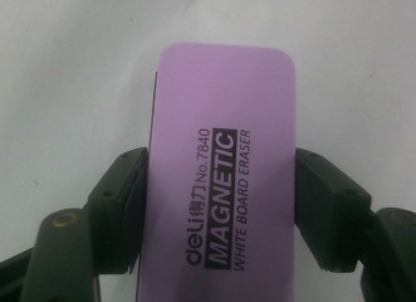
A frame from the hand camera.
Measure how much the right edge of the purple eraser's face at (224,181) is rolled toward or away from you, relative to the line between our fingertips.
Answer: 2° away.
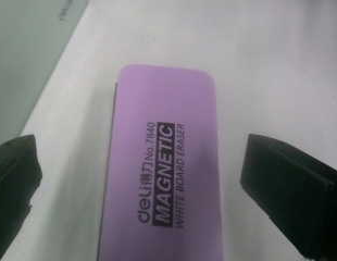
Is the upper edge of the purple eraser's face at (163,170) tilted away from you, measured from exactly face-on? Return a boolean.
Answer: True
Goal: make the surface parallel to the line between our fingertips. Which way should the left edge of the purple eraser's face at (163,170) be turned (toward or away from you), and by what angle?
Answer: Turn it 3° away from me.
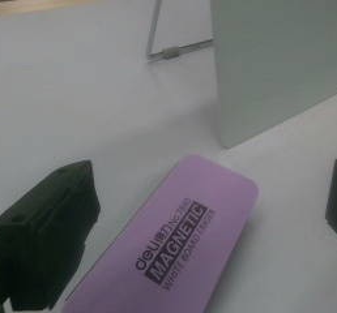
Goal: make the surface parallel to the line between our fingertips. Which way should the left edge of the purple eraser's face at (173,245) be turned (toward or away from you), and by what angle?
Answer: Turn it 5° away from me.
